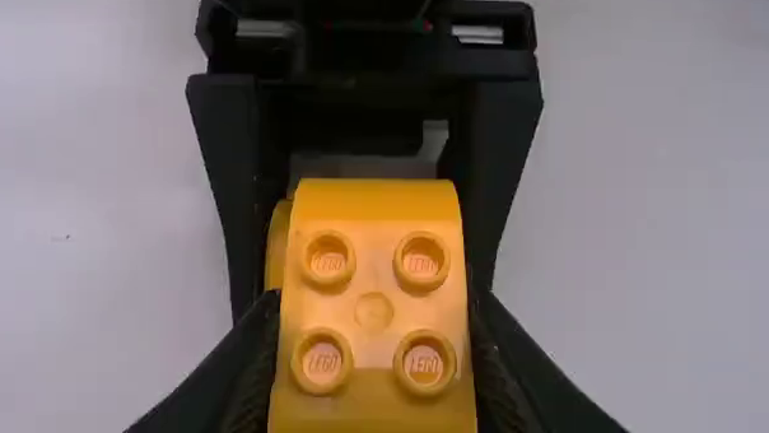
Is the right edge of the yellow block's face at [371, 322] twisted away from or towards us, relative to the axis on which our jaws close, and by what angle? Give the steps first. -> Normal (right, down, forward): [0.04, -0.35, -0.94]
Line between the fingertips: [1.00, -0.01, 0.02]
Result: Away by 1°
